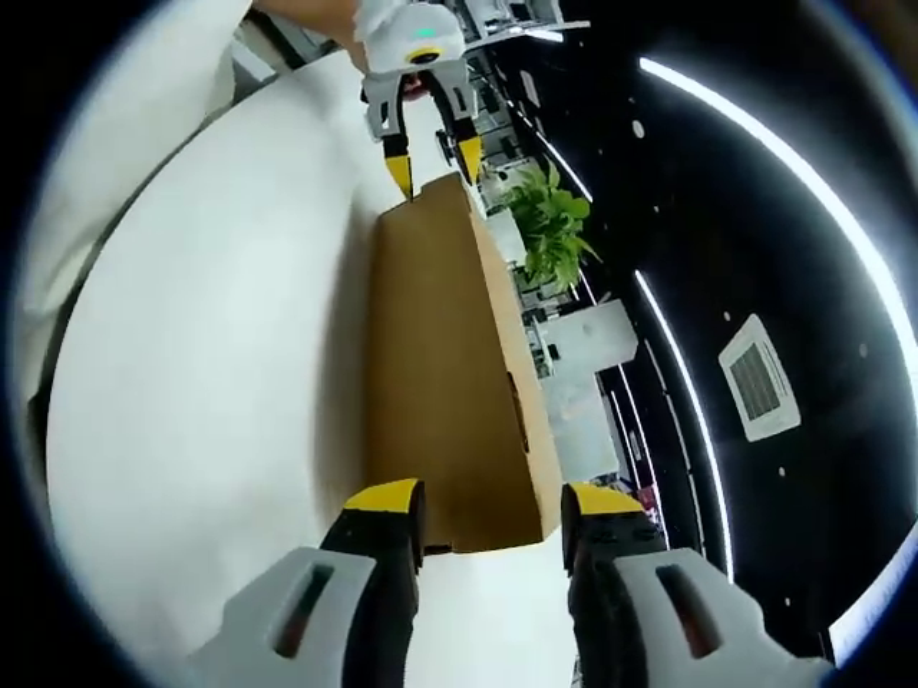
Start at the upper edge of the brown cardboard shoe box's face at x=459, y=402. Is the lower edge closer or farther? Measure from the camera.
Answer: Closer
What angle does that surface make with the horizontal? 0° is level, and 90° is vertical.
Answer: 82°
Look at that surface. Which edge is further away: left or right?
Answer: The left edge
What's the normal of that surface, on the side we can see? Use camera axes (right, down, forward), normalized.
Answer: x=-0.54, y=-0.43, z=-0.73
